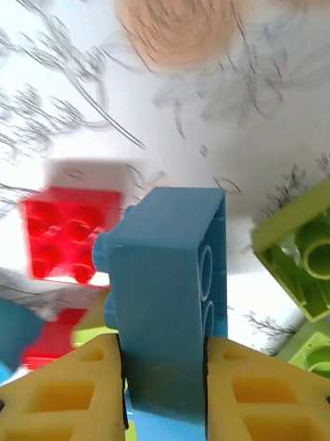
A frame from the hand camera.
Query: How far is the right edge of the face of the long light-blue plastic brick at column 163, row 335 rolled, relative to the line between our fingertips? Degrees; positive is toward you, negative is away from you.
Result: 14
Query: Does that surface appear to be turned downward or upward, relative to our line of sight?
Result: Down
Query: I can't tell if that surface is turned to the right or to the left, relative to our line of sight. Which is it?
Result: Left
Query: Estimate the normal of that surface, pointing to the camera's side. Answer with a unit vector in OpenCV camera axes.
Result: (-0.23, 0.39, -0.89)
